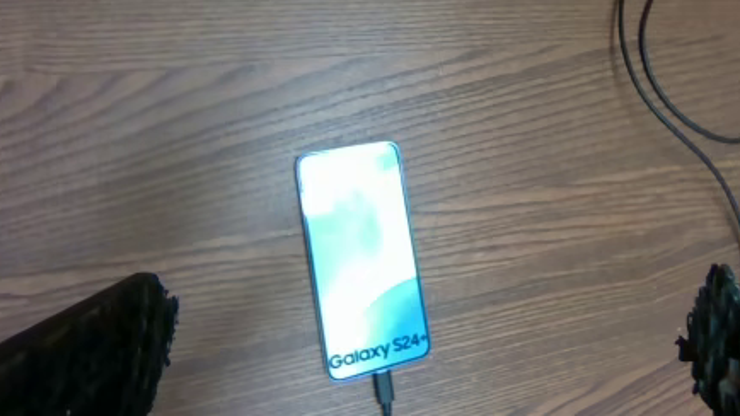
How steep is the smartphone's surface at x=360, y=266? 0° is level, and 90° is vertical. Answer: 2 deg.
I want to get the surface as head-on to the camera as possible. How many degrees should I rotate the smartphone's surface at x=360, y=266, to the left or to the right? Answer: Turn it to the left by 10 deg.
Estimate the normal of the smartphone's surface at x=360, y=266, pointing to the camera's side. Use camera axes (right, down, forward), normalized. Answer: (0.18, 0.00, -0.98)
